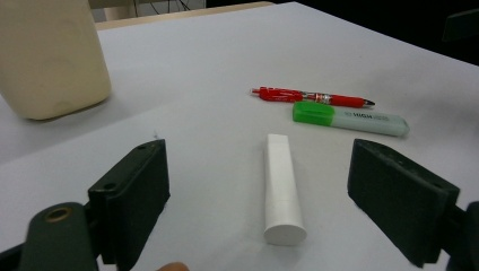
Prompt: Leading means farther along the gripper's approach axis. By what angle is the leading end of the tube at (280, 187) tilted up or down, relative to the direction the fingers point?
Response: Up by 23 deg

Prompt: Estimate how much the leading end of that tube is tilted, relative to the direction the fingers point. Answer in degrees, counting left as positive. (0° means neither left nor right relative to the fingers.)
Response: -4

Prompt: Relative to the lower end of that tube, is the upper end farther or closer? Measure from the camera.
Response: Farther

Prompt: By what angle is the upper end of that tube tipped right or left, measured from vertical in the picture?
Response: Left by 5 deg

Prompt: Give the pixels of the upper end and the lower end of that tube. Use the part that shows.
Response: (276, 134) and (285, 245)

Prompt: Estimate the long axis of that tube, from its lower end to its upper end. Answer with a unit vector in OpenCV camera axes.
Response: x=0.06, y=-0.65, z=0.76

